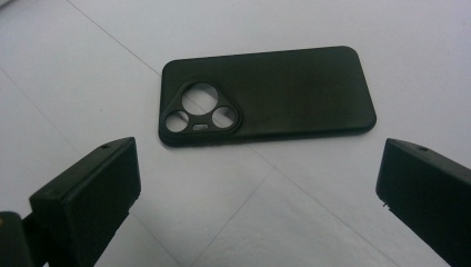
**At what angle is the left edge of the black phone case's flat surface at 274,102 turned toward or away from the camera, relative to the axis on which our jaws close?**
away by 3 deg

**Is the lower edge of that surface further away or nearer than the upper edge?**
nearer

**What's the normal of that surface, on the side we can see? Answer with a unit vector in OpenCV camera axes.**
(-0.04, -0.36, -0.93)

